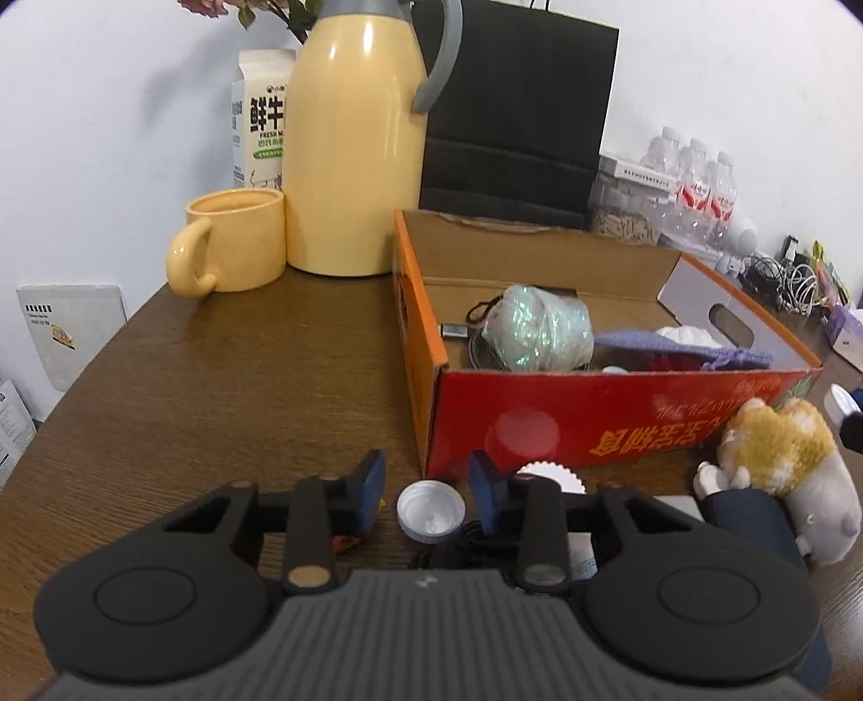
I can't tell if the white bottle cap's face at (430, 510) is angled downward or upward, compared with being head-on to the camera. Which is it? Up
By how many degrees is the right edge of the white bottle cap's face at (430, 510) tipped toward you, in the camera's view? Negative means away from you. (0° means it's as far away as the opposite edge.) -2
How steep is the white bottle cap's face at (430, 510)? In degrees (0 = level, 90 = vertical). 5 degrees
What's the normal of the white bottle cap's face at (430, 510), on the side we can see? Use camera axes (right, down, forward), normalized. (0.04, -0.79, -0.61)
